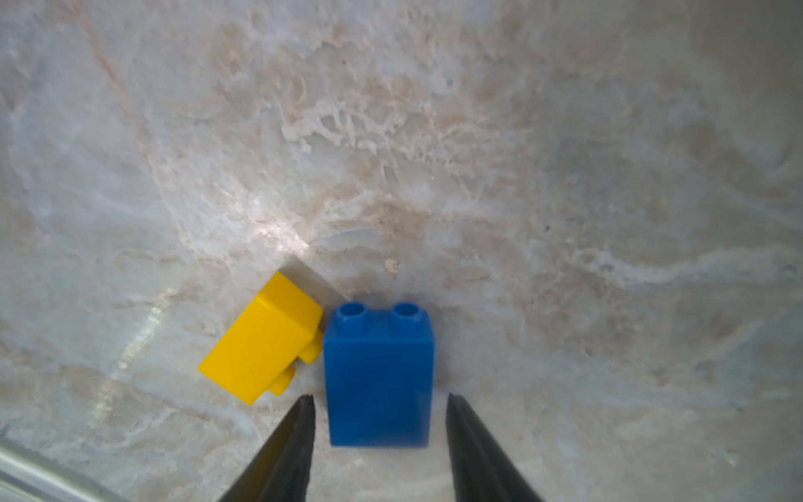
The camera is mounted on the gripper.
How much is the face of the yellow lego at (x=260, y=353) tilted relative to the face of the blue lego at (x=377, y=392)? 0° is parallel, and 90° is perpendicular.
2 degrees
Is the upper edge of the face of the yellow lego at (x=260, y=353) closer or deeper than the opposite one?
closer
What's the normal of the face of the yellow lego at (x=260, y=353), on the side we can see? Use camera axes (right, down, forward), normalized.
[0.07, 0.32, -0.95]
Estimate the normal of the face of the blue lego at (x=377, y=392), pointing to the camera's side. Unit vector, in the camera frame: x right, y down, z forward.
[0.04, 0.32, -0.94]
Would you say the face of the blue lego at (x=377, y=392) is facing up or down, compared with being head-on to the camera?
down
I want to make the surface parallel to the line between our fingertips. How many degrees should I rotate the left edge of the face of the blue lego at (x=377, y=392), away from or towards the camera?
turn it towards the camera by 2 degrees
